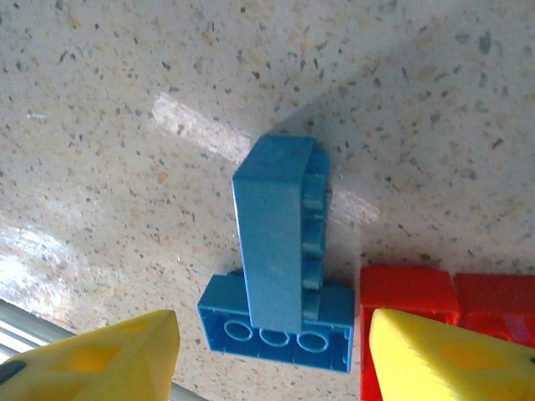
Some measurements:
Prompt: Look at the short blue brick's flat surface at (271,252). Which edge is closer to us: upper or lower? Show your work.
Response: Normal (right, down, forward): (-0.24, 0.51, -0.82)
Result: Upper.

